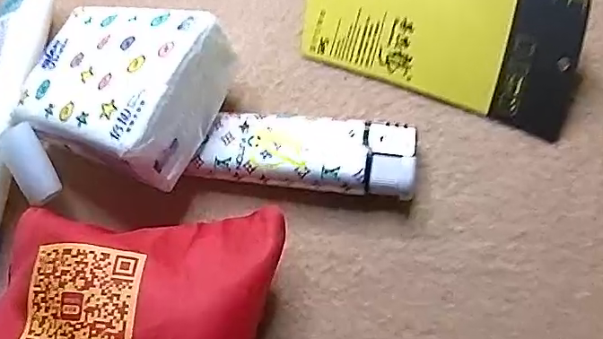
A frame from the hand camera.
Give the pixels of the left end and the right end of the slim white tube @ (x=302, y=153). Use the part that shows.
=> (x=188, y=142) and (x=415, y=167)
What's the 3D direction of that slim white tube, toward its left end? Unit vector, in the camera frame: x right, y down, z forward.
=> x=-0.95, y=-0.11, z=0.28
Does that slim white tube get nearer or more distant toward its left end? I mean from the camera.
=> More distant
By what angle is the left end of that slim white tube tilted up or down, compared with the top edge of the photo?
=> 6 degrees up
